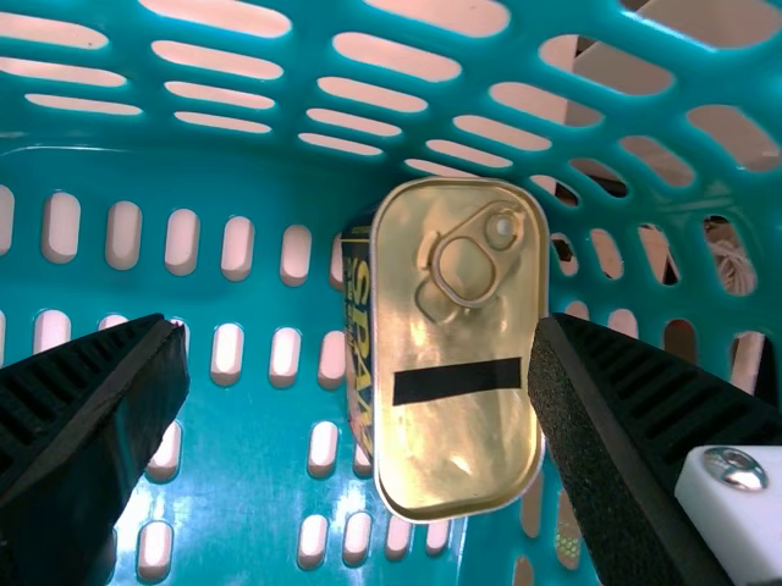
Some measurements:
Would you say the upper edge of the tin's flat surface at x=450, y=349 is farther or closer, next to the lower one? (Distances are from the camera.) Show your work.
Normal (right, down, forward): (0.28, 0.10, -0.96)
Result: closer

